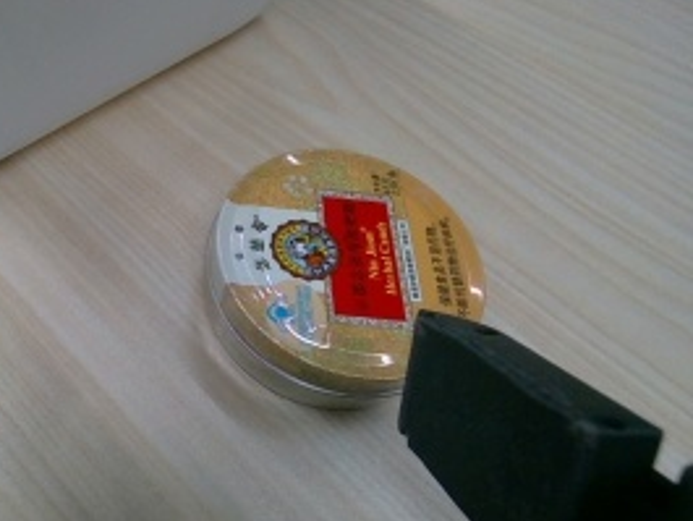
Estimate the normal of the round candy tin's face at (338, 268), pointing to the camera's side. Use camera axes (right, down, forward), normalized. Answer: [0.36, -0.52, -0.77]
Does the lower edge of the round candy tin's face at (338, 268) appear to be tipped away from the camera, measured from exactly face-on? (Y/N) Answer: N
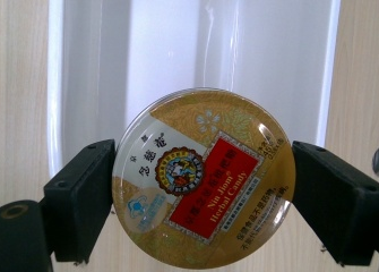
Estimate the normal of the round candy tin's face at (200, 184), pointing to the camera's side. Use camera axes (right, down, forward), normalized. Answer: [0.12, 0.16, -0.98]
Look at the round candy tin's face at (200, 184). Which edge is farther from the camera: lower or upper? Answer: The lower edge.
